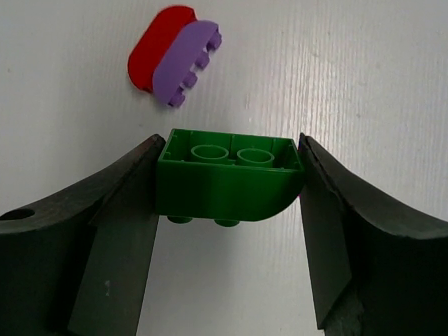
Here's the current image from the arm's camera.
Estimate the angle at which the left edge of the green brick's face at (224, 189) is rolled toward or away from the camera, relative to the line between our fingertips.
2° toward

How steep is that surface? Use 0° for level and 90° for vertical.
22°

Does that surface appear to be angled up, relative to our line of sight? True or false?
false

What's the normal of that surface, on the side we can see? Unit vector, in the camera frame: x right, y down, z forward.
(-0.02, 0.46, -0.89)

